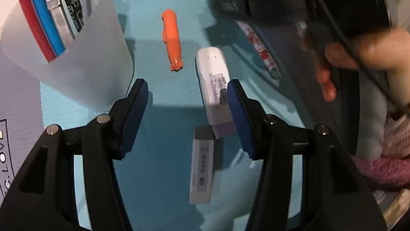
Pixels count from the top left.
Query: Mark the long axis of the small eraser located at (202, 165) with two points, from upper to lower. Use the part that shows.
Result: (204, 126) and (199, 204)
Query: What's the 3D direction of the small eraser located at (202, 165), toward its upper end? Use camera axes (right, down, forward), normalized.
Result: x=0.03, y=-0.98, z=0.19
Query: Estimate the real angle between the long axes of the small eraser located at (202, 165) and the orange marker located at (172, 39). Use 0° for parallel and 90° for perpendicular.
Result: 15 degrees.
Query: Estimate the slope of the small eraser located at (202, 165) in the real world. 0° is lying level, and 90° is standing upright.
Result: 1 degree.
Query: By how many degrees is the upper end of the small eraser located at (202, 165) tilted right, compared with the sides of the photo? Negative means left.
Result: 3
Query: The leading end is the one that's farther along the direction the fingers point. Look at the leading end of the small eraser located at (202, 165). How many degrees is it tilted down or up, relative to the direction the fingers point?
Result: 39 degrees up.
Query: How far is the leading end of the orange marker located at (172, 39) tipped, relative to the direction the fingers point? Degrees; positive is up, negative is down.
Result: 43
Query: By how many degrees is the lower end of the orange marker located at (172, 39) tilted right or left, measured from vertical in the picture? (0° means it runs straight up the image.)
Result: 9 degrees right.
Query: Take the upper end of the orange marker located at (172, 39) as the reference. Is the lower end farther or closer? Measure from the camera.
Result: Closer.
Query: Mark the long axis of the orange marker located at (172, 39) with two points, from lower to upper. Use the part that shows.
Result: (177, 70) and (167, 9)
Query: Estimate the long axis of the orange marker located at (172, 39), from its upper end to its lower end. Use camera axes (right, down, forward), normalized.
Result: x=0.21, y=0.97, z=-0.10
